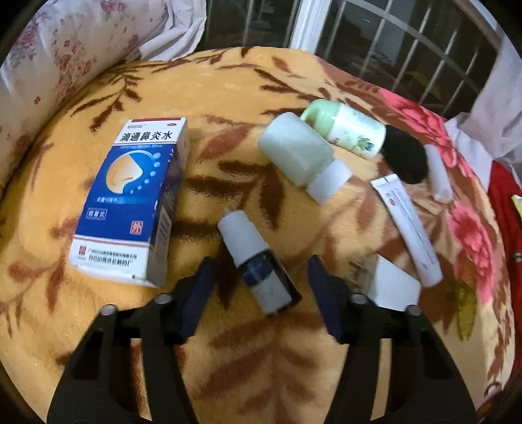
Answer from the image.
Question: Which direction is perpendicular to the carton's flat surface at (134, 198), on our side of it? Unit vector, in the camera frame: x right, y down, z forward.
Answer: [0.18, -0.49, -0.85]

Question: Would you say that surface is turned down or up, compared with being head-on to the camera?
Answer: up

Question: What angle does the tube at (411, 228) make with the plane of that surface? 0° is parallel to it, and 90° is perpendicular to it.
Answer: 2°

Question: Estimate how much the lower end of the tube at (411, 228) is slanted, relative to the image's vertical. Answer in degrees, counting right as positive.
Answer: 23

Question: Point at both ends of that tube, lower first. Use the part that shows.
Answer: (431, 287) and (382, 173)

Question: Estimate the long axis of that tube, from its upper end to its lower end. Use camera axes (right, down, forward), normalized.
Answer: [0.27, 0.87, -0.41]

